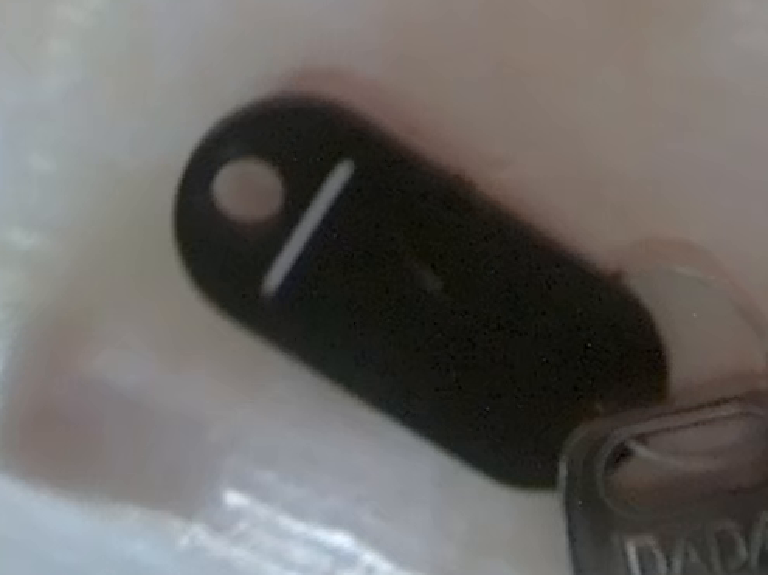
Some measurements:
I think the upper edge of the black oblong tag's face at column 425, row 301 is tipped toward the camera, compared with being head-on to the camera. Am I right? Yep.
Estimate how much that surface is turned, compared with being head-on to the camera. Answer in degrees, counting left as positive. 6
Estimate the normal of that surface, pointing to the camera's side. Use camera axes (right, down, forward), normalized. x=-0.13, y=0.33, z=-0.94
